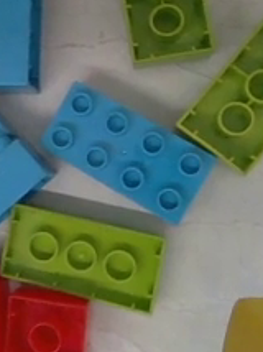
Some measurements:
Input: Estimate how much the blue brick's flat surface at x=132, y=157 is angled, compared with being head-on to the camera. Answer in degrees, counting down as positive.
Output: -2
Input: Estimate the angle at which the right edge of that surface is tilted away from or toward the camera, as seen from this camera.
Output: 0°
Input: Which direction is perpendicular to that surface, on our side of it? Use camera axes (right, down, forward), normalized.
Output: x=0.01, y=-0.01, z=-1.00
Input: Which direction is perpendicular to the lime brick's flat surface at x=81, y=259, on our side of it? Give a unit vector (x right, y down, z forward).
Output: x=0.01, y=0.00, z=-1.00
